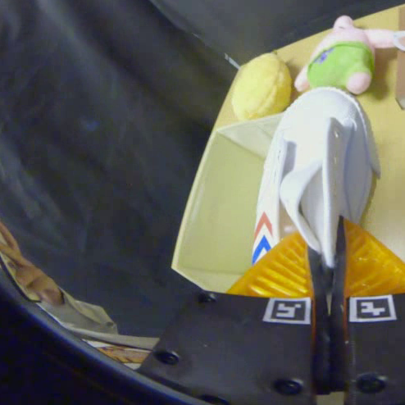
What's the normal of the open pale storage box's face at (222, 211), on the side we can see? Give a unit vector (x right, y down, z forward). x=0.44, y=0.04, z=-0.90
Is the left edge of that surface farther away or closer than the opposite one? Closer.
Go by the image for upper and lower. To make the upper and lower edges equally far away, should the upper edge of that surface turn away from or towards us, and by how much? Turn it 4 degrees away from us.
